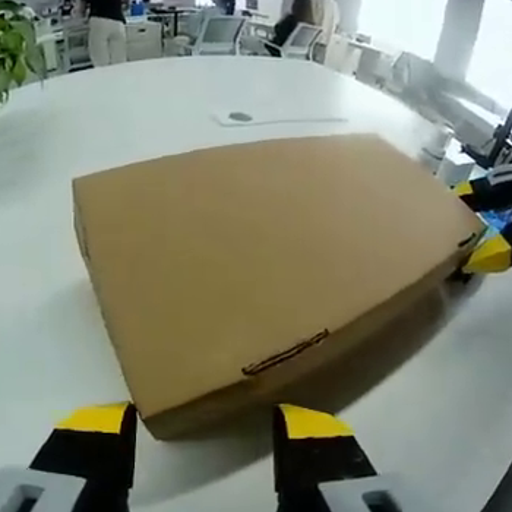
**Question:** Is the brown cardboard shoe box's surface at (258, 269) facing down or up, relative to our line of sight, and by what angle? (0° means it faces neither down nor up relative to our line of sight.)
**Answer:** 39 degrees up

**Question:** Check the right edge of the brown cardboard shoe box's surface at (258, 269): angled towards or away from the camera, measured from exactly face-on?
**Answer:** Away from the camera

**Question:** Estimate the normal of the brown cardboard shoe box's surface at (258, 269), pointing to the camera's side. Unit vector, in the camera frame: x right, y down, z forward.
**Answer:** [0.18, -0.66, -0.73]

